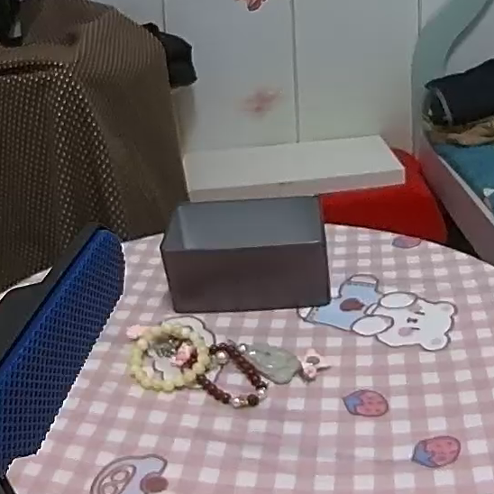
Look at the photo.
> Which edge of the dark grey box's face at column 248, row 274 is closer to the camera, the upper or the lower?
the upper edge
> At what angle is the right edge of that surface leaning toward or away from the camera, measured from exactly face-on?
4° toward the camera
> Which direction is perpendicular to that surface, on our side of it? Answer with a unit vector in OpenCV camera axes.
[-0.06, 0.50, -0.86]
